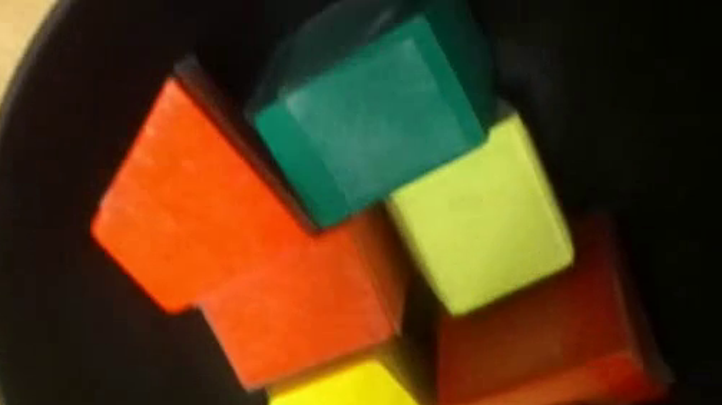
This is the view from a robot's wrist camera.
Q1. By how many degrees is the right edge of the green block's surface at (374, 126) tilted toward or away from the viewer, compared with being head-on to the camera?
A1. Toward the viewer by 3°.

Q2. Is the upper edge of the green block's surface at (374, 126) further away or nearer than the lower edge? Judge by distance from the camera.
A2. Nearer.

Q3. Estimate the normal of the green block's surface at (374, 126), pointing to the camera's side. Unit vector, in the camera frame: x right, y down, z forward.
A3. x=-0.06, y=0.43, z=-0.90

